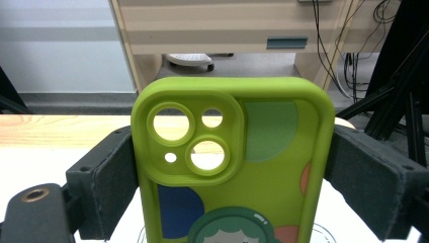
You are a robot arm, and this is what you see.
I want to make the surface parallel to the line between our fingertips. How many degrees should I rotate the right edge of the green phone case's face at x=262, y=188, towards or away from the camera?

0°

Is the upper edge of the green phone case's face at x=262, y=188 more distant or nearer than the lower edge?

Nearer

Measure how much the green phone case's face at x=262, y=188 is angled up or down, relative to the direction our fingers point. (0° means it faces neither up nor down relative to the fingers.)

0°

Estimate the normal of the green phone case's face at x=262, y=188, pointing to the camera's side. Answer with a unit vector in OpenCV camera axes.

[0.01, 0.31, -0.95]

